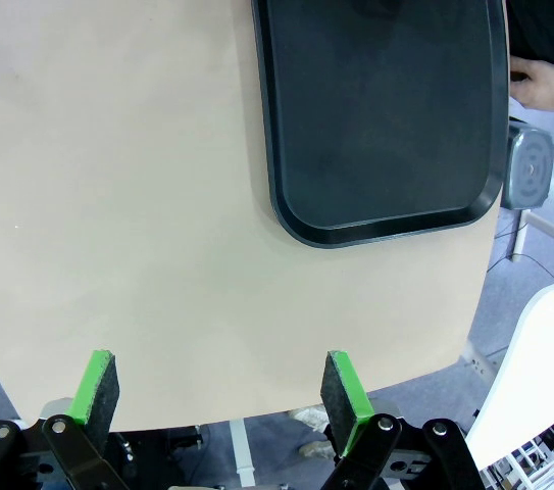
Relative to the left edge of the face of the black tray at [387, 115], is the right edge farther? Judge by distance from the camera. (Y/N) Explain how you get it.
Normal (right, down, forward): (0.24, 0.40, -0.88)
Result: Y
